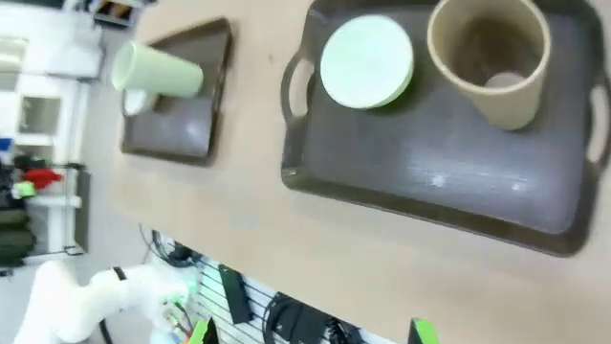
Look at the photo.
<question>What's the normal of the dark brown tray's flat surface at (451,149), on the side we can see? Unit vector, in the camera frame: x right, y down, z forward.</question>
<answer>x=-0.60, y=-0.10, z=-0.80</answer>
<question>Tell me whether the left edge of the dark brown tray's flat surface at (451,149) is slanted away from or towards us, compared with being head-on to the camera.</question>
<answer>Away.</answer>
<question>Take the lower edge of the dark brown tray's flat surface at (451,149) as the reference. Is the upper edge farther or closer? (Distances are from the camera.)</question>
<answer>Farther.</answer>
